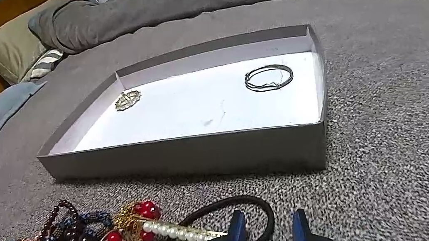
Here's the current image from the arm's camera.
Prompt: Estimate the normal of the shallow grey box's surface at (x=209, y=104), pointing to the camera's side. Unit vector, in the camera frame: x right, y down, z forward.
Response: [-0.33, -0.77, -0.54]

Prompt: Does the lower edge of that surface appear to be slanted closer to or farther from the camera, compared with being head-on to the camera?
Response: closer

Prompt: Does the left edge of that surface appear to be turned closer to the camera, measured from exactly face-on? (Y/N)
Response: N

